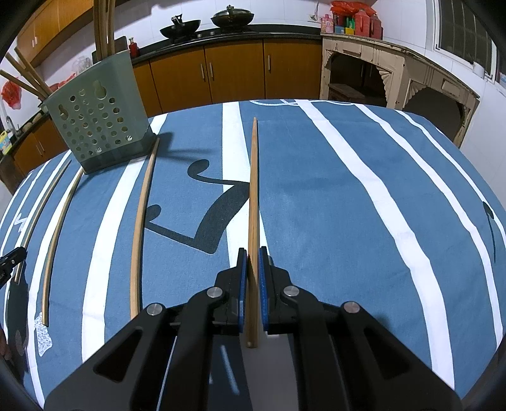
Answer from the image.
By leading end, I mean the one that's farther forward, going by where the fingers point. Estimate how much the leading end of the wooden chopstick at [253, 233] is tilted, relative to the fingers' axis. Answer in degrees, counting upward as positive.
34
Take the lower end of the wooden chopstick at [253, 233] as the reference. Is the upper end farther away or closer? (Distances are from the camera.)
Farther away.
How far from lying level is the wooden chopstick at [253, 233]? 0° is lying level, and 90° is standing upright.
1°.
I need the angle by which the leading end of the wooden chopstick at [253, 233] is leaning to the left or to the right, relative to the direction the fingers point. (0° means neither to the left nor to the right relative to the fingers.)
To the right by 1°.
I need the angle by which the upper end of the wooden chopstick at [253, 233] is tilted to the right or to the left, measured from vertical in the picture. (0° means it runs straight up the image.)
To the right by 1°.
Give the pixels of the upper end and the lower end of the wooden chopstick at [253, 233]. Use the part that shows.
[255, 117] and [251, 347]
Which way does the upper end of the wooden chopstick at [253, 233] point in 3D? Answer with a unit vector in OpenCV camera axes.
[0.01, -0.76, 0.65]
